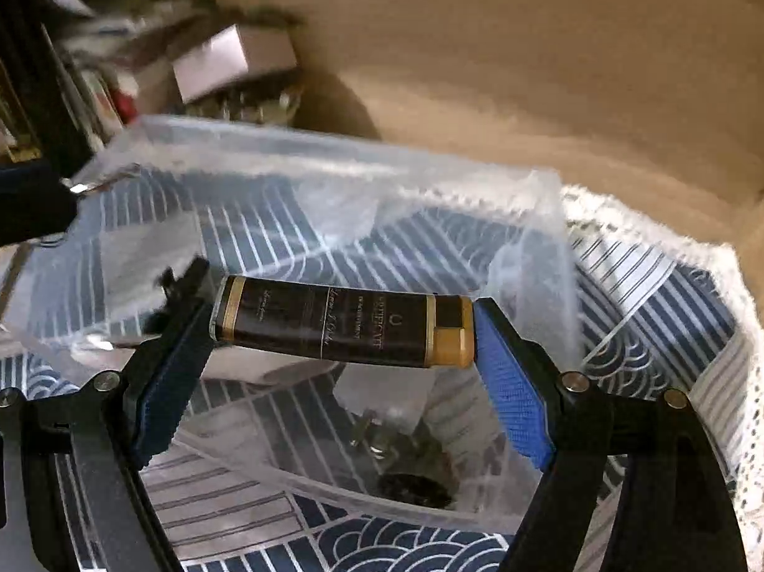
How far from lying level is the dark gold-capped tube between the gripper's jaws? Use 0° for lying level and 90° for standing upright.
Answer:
3 deg
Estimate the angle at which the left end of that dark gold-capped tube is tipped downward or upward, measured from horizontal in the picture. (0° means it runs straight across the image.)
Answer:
6 deg up
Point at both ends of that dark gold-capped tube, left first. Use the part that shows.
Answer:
(x=211, y=307) and (x=477, y=335)
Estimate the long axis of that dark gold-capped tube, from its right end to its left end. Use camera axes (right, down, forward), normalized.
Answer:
(-0.99, -0.10, -0.07)
